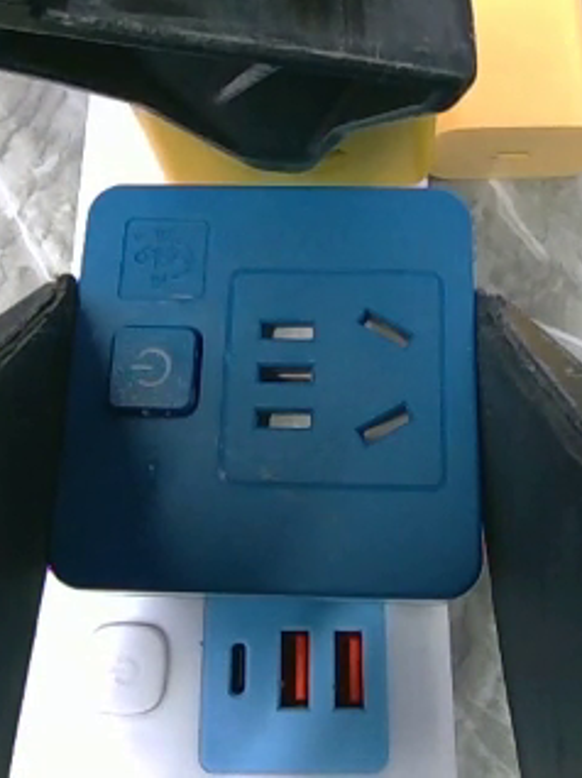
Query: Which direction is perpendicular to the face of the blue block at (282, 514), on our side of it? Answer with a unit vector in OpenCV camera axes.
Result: x=-0.06, y=-0.18, z=-0.98
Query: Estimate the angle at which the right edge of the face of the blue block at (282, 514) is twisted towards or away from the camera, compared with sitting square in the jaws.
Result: 2 degrees towards
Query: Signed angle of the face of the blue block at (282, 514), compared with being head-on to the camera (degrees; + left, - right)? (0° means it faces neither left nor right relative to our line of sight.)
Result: 4
